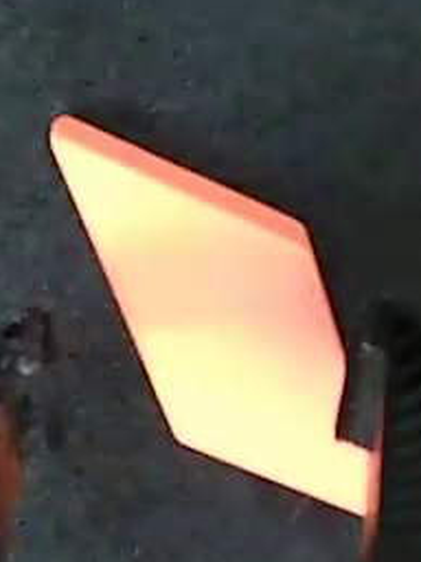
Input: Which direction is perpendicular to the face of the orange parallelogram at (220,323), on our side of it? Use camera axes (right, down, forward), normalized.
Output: (0.03, 0.58, -0.82)
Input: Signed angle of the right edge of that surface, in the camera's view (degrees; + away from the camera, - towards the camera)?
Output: 2
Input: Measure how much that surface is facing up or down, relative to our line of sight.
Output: 38 deg down
